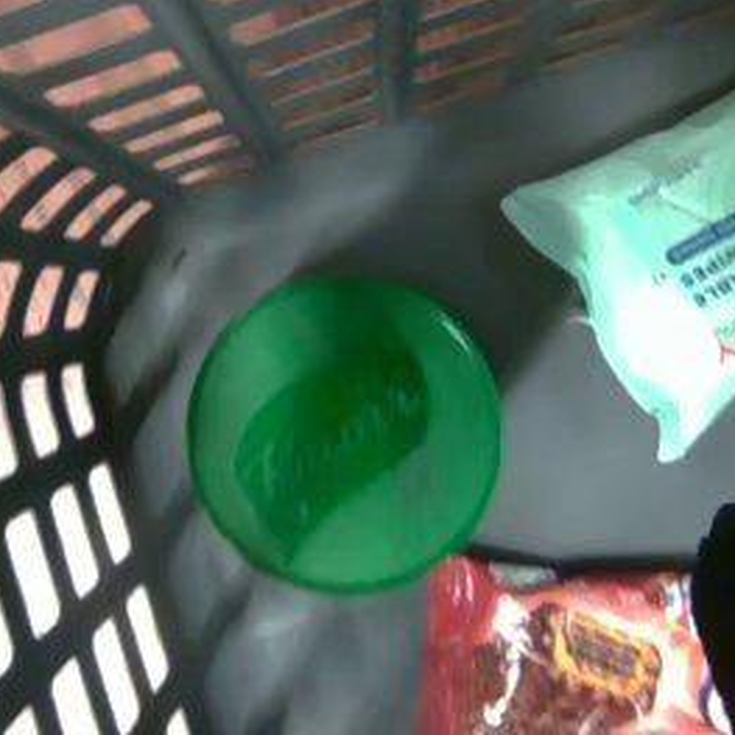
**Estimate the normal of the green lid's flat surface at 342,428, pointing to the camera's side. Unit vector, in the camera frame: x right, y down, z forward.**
[-0.01, -0.02, -1.00]

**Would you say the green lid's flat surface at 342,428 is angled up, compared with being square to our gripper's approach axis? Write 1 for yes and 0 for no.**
1

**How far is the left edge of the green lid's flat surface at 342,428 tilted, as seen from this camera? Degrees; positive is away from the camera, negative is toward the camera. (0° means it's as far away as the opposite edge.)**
2

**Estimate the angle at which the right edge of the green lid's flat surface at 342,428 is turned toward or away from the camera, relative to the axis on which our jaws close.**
5 degrees toward the camera

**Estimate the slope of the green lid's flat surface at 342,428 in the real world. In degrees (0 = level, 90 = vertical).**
8 degrees

